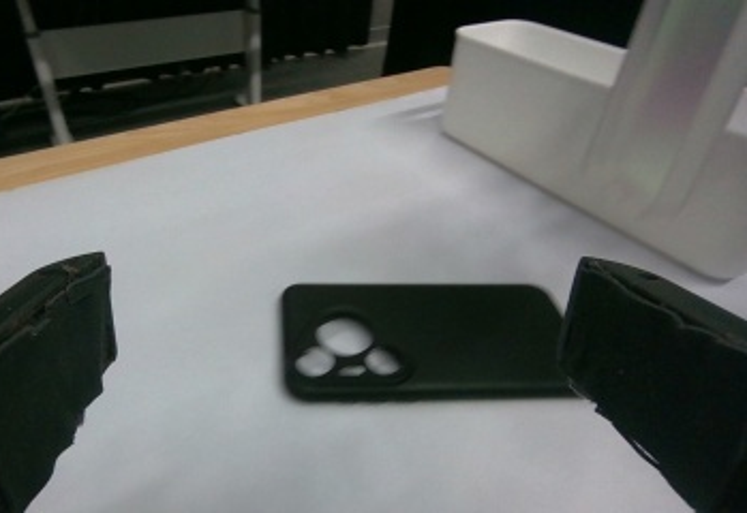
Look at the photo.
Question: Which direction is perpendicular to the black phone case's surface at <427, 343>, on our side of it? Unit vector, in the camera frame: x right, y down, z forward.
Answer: [0.17, -0.76, -0.63]

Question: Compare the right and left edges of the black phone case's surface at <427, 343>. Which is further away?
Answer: right

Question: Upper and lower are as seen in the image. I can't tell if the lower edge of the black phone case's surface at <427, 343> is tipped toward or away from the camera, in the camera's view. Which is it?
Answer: toward

